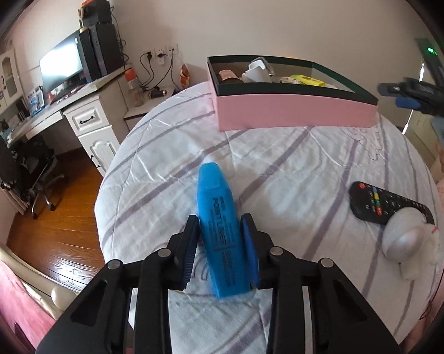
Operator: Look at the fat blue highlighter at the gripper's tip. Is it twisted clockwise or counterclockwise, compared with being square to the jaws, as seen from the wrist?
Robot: counterclockwise
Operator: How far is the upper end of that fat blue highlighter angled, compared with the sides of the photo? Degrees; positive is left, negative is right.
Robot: 10
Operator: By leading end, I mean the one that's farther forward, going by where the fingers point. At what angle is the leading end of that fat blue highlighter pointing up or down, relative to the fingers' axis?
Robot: up by 46°
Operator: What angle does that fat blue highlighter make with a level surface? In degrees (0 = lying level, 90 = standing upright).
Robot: 14°
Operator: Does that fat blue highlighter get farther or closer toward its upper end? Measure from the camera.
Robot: farther
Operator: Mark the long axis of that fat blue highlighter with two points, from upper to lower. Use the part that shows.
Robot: (209, 162) and (232, 296)
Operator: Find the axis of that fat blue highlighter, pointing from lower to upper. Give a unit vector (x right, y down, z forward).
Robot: [-0.17, -0.87, 0.46]
